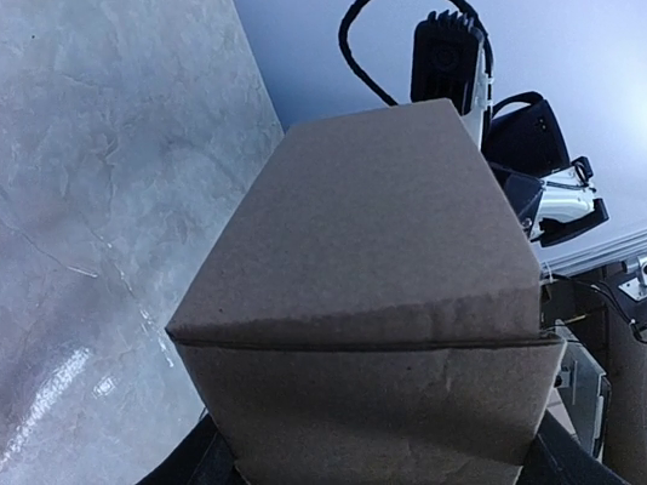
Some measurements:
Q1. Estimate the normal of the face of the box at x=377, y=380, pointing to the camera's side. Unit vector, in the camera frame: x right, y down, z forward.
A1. [-0.10, 0.45, -0.89]

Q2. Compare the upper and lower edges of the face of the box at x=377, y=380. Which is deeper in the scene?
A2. lower

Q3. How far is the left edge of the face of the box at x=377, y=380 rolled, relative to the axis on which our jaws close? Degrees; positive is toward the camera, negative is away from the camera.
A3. 0

